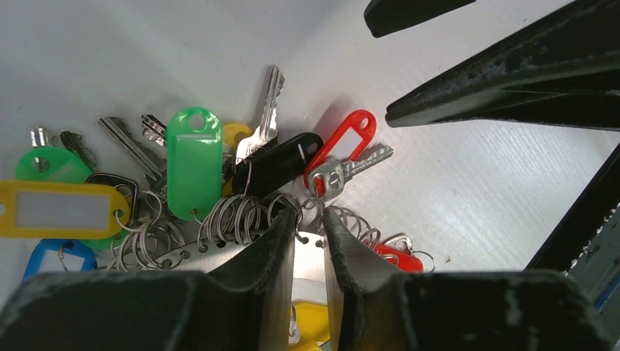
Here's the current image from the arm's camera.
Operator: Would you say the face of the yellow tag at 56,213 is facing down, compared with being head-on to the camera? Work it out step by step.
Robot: Normal (right, down, forward): (0.32, 0.17, -0.93)
Result: Yes.
